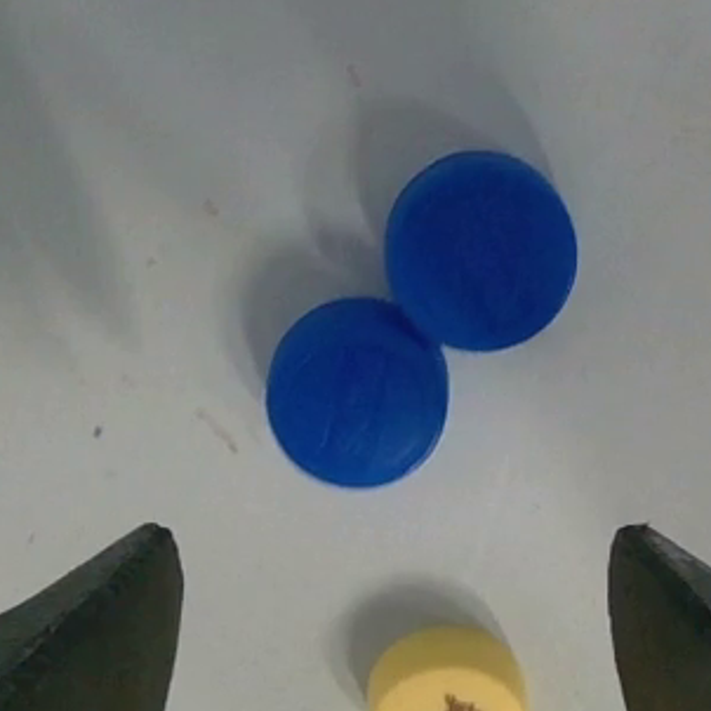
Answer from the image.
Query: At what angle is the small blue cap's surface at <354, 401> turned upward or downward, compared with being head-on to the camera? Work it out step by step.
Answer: Normal (right, down, forward): (-0.03, 0.07, -1.00)
Result: Downward by 6 degrees
